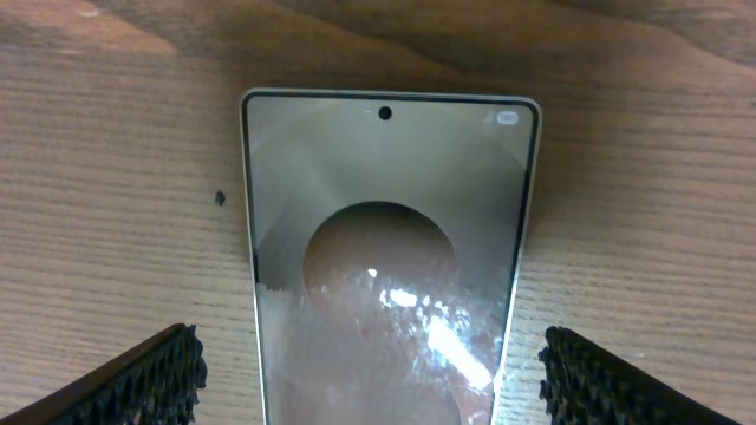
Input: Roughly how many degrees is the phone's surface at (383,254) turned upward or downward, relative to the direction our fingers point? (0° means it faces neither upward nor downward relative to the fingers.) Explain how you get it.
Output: Normal (right, down, forward): [-0.09, 0.35, -0.93]
Fingers: [0.01, -0.44, 0.90]
Result: up by 6°
